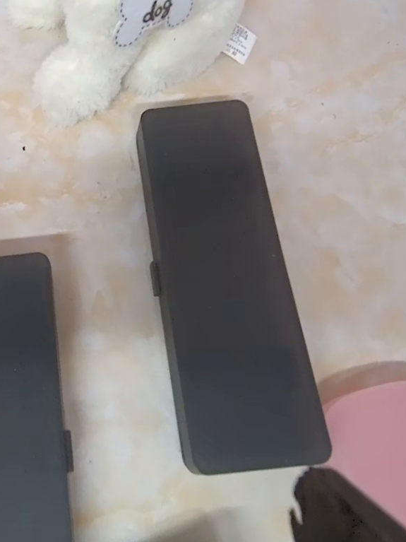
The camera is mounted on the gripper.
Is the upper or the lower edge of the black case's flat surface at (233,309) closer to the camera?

The lower edge

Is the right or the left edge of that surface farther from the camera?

The right edge

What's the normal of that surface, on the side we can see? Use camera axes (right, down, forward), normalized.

x=0.21, y=-0.32, z=-0.92

